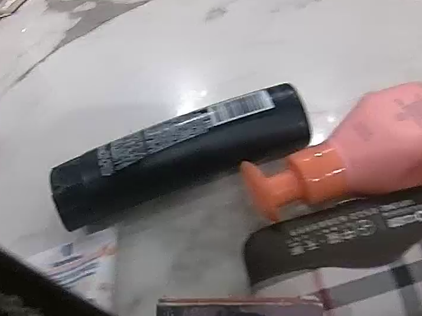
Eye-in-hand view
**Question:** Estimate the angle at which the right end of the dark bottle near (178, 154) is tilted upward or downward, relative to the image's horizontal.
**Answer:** 21° upward.

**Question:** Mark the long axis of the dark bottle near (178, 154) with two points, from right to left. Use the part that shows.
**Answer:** (304, 110) and (56, 207)

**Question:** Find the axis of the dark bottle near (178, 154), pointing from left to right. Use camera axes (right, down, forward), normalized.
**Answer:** x=0.94, y=-0.35, z=-0.02

